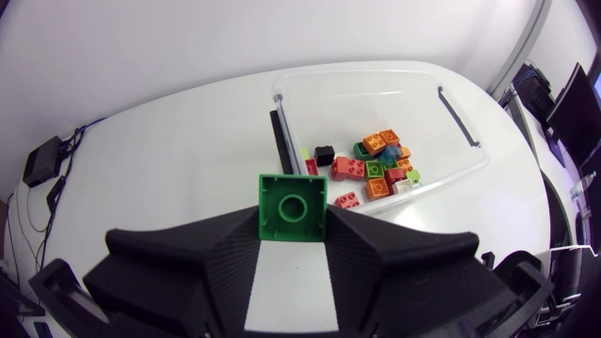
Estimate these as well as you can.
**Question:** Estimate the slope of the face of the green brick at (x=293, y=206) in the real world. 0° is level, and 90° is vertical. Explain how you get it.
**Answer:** Normal (right, down, forward): [0.05, -0.02, -1.00]
Up: [0.08, -0.46, -0.88]
Result: 27 degrees.

